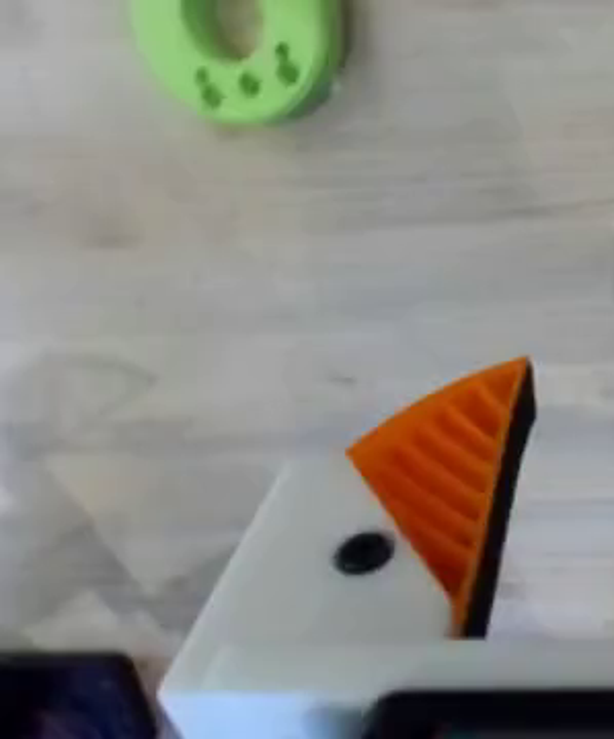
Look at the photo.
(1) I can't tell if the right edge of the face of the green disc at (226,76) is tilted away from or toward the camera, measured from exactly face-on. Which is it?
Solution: toward
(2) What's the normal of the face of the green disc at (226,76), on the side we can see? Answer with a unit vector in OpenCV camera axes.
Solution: [-0.51, 0.33, -0.80]
